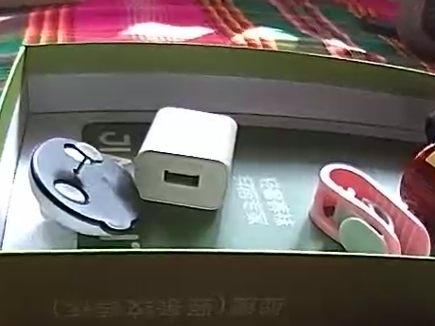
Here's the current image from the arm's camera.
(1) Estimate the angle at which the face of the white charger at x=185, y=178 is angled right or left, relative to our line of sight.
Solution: left by 8 degrees
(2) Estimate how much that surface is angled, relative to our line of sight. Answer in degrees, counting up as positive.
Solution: -26
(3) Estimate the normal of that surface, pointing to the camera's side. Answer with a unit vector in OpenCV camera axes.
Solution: x=-0.08, y=0.41, z=-0.91
